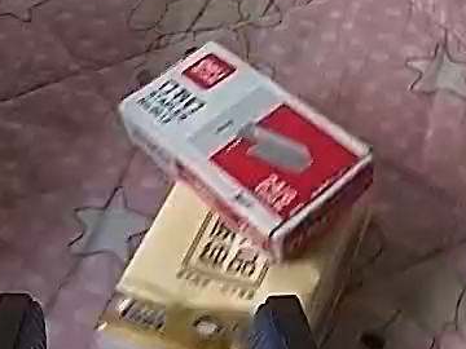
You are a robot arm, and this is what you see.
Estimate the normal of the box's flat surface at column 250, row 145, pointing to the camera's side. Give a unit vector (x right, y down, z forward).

x=-0.13, y=-0.63, z=-0.77

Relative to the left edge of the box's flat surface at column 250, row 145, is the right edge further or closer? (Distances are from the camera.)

closer

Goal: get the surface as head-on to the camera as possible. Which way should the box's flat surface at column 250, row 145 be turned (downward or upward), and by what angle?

turn it downward by 41°

